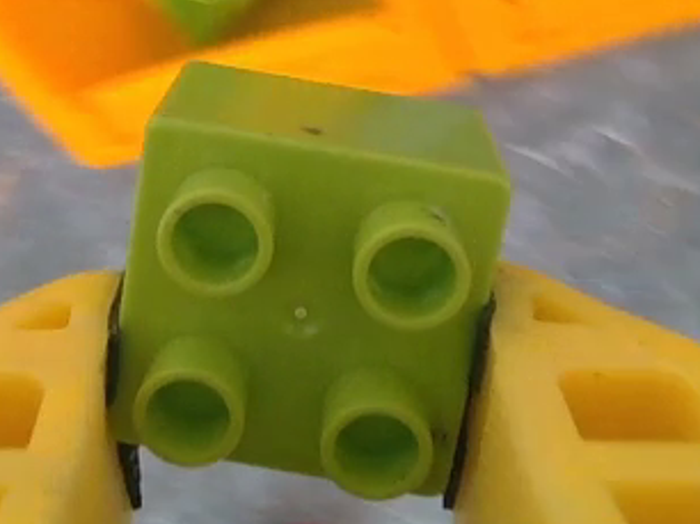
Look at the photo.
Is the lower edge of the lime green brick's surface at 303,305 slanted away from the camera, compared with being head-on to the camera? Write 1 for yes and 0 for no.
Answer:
1
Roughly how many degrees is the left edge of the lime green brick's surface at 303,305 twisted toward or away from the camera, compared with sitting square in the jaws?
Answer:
3 degrees away from the camera
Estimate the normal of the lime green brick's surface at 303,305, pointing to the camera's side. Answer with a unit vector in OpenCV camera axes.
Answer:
[0.00, 0.40, -0.92]
